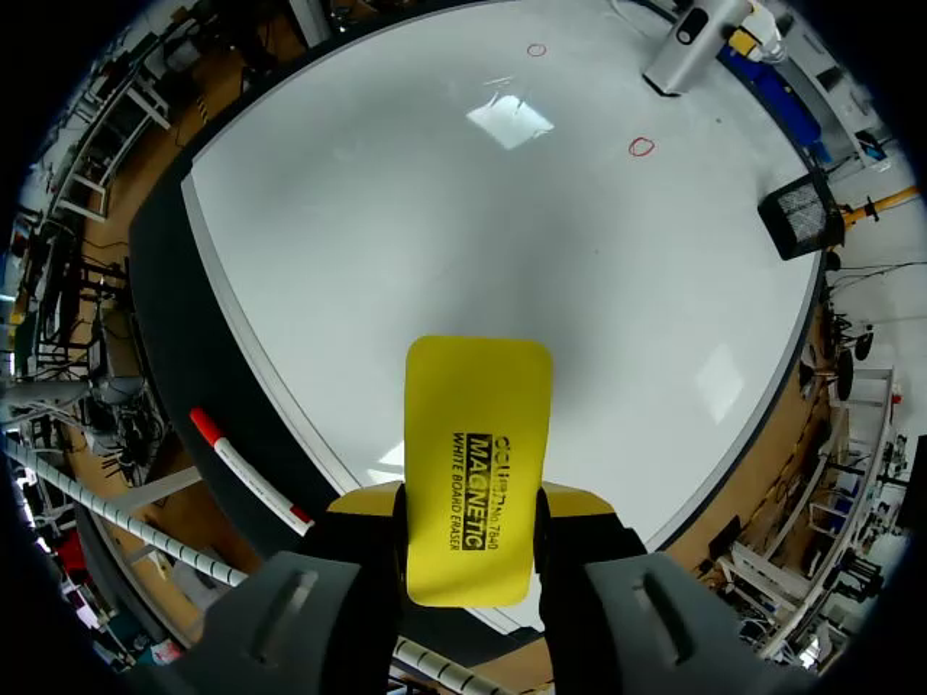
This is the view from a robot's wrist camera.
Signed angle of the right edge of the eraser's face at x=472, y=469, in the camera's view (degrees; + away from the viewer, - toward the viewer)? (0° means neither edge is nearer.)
2
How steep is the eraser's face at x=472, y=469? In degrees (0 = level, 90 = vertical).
3°
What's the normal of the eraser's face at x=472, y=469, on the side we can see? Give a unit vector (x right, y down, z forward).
(0.01, -0.10, -0.99)
